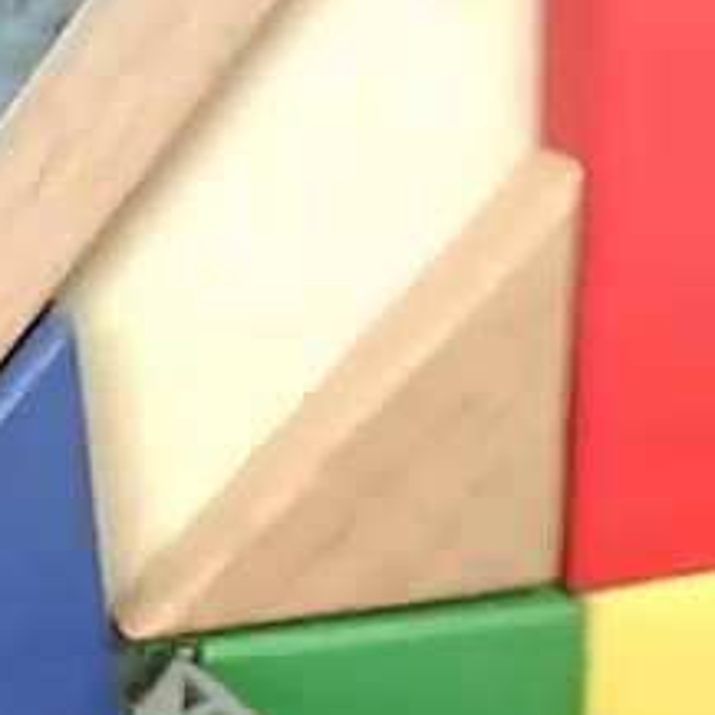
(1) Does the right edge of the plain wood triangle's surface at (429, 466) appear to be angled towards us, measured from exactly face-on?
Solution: No.
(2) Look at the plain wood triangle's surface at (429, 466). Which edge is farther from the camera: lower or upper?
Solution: Lower.
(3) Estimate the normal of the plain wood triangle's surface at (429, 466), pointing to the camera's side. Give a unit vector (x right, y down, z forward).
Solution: (0.35, 0.34, -0.88)
